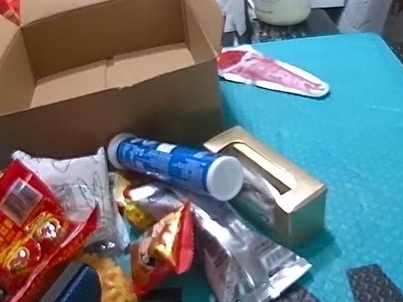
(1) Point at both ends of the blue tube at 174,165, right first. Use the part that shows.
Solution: 242,185 and 107,144
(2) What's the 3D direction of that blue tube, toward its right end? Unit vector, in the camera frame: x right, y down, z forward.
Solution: x=0.63, y=0.15, z=-0.76
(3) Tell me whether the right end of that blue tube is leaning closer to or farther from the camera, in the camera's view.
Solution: Closer
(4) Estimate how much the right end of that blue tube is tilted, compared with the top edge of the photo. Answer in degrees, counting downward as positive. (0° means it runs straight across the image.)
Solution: 17
